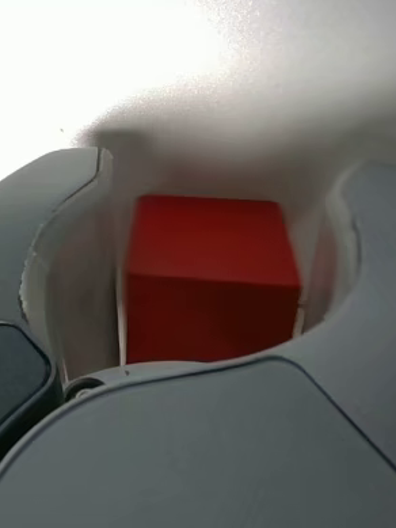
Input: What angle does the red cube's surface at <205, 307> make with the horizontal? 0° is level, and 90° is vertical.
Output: 6°
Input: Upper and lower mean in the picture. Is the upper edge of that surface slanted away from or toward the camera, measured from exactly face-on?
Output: Toward
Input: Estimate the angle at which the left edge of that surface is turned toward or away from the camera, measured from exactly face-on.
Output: Toward by 1°
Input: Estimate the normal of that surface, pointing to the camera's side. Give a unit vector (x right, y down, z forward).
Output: (0.01, 0.47, -0.88)
